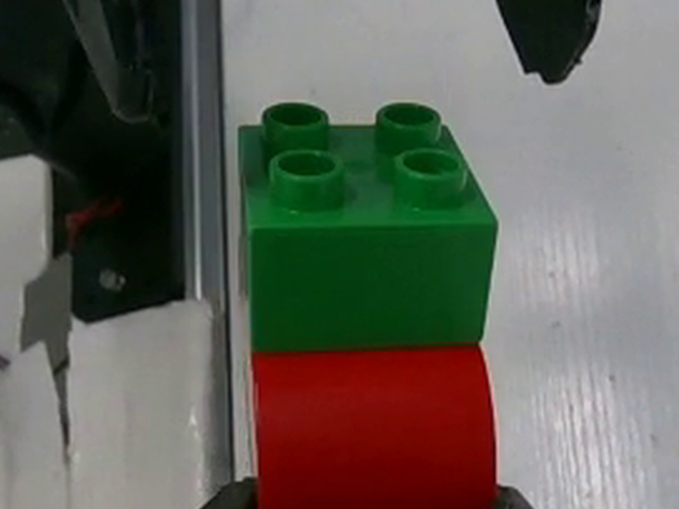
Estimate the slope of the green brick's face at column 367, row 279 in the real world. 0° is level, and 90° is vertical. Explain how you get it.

Normal (right, down, forward): [0.11, 0.53, -0.84]
Up: [-0.51, -0.34, -0.79]
Result: 65°

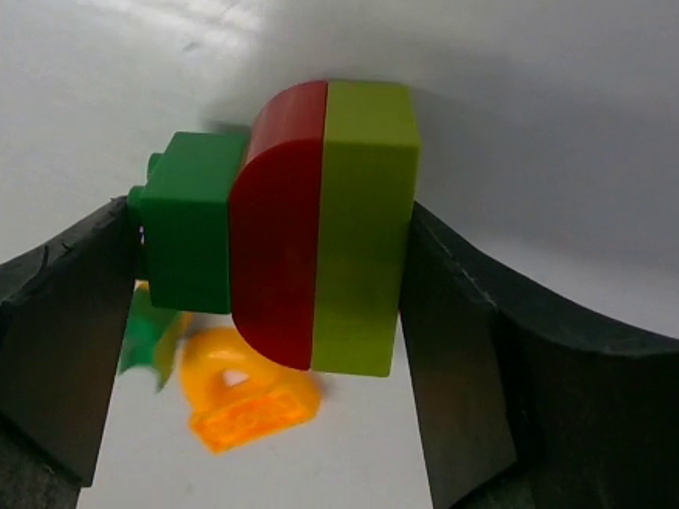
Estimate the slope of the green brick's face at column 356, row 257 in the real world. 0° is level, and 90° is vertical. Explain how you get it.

Normal (right, down, forward): [-0.04, 0.59, -0.80]
Up: [-0.18, 0.60, -0.78]
Result: 8°

